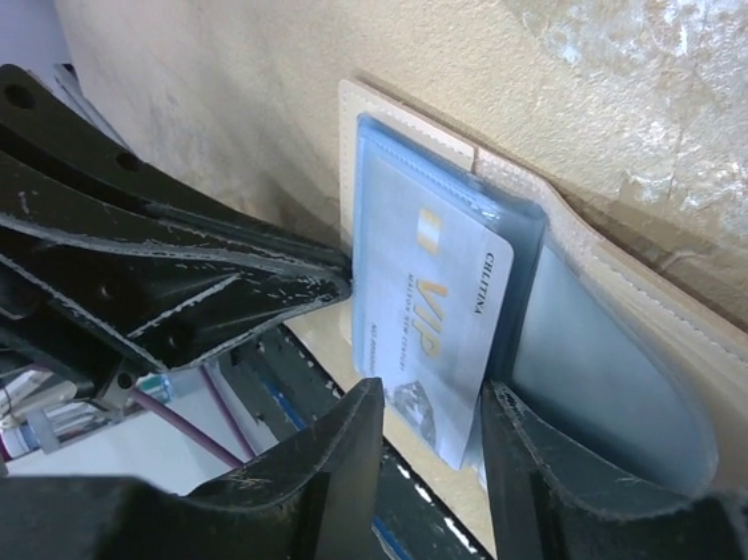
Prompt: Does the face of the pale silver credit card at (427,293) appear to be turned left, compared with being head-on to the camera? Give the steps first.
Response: Normal (right, down, forward): [-0.81, 0.30, -0.50]
Result: Yes

